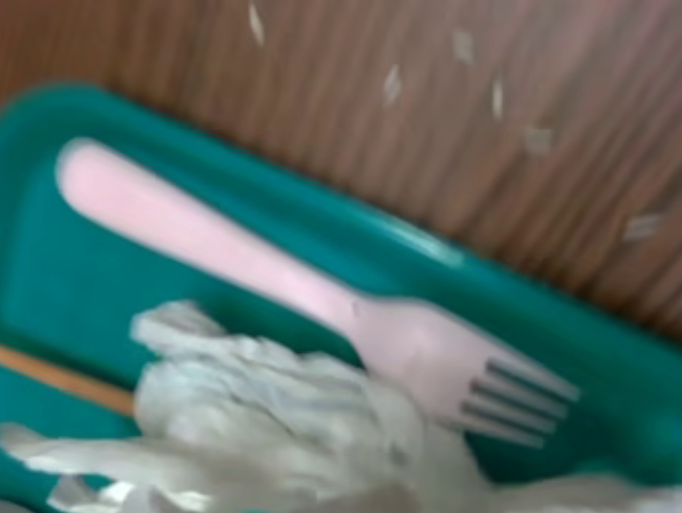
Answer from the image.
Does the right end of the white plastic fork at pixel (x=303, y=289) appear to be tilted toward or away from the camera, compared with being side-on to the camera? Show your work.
Ends: right (x=559, y=423); left (x=56, y=162)
Axis, left to right (right, down, forward): [0.87, 0.43, -0.25]
Result: toward the camera
